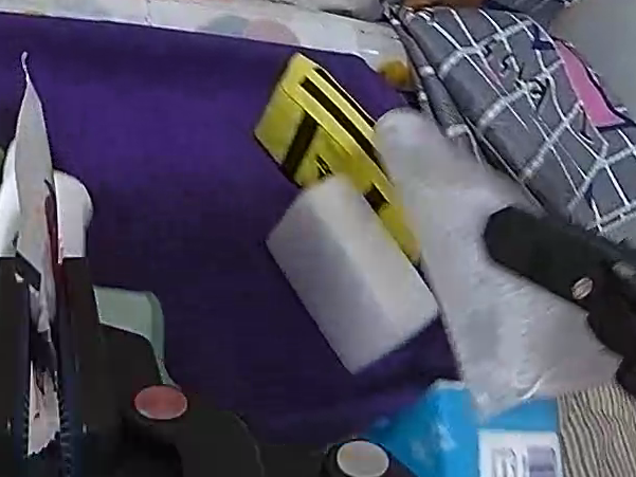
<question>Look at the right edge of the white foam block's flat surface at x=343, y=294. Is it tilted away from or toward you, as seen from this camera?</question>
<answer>Toward me.</answer>
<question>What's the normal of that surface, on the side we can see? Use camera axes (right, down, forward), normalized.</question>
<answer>[-0.62, 0.35, -0.70]</answer>
